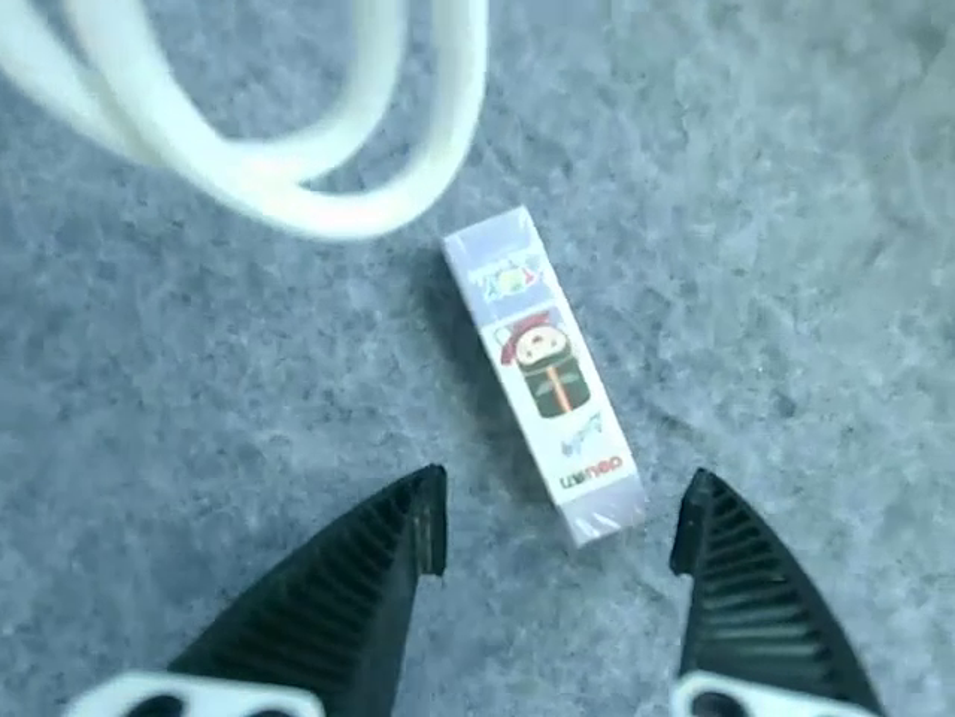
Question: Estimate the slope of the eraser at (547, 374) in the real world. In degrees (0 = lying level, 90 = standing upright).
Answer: 0 deg

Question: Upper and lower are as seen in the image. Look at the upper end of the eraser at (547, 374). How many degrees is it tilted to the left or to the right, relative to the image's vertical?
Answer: 22 deg to the left

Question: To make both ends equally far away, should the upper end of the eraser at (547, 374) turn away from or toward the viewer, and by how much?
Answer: turn it 8 deg away from the viewer

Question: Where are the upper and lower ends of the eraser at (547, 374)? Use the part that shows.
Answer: (485, 219) and (611, 533)

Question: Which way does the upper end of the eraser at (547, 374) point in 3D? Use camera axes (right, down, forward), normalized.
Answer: (-0.38, -0.92, -0.07)

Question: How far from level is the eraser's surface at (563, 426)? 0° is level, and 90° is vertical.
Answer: 2 deg

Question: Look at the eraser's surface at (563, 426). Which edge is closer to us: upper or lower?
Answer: the upper edge

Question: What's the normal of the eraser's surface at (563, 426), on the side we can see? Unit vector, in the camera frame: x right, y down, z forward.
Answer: (0.05, 0.08, -1.00)

